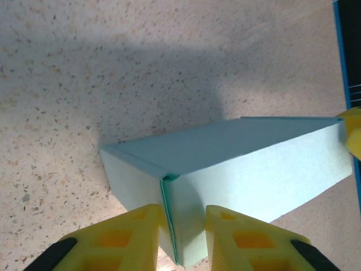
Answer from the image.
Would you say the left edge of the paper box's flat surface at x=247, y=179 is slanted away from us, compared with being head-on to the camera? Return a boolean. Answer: False
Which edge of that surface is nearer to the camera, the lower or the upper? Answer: The upper edge
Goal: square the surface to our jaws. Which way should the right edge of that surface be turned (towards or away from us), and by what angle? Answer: Turn it 33° towards us
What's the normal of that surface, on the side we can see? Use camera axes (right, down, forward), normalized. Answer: [0.52, 0.07, -0.85]
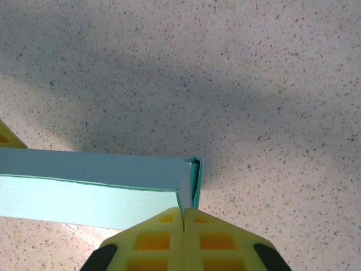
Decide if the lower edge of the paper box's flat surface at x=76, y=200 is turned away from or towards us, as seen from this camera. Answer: Away from us
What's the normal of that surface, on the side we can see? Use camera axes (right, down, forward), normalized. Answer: [-0.16, 0.54, -0.83]
